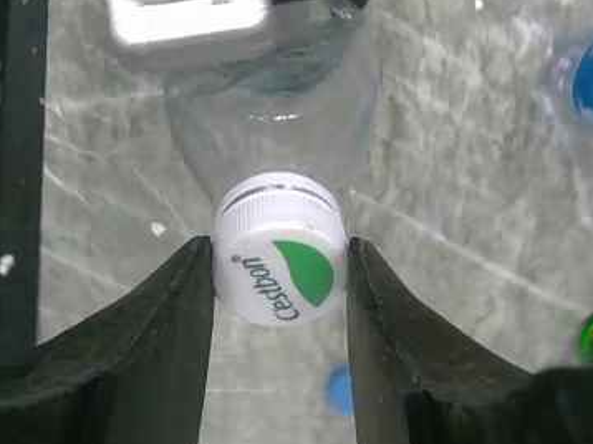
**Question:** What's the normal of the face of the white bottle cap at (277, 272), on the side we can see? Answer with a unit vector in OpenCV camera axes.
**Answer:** [0.04, 0.59, -0.80]

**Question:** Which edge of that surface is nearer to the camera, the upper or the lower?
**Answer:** upper

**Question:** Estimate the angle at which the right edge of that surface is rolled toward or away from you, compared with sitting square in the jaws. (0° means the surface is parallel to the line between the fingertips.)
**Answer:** 3 degrees away

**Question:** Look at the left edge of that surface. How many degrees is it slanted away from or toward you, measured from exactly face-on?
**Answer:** 1 degree toward

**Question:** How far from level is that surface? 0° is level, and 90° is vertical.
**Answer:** 18 degrees

